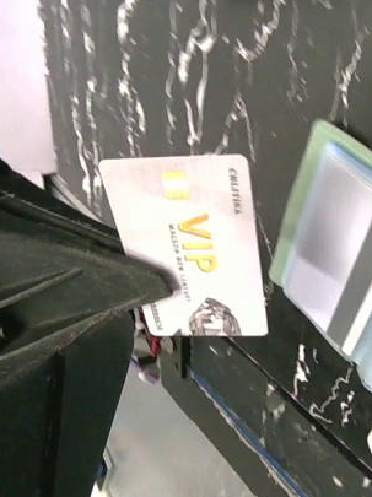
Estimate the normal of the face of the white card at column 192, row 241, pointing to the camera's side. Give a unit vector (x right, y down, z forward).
[-0.24, 0.55, -0.80]

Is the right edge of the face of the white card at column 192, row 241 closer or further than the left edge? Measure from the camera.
closer

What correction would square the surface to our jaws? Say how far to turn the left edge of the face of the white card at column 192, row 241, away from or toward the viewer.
turn it 6 deg toward the viewer

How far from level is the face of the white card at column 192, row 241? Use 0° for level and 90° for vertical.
48 deg

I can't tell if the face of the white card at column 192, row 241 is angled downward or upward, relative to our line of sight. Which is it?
down

